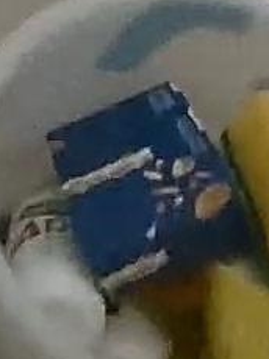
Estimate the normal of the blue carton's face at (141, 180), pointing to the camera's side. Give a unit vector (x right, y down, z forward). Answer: x=-0.31, y=-0.75, z=-0.59
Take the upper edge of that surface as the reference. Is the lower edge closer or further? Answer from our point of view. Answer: closer
